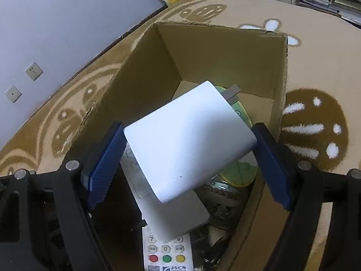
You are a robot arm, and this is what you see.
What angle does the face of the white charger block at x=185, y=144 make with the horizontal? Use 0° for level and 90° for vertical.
12°.
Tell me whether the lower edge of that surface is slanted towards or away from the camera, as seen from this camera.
Towards.
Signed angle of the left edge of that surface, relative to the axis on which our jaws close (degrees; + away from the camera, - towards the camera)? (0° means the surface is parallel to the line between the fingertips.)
7
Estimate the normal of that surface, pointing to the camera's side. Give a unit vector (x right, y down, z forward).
[-0.16, -0.32, -0.94]
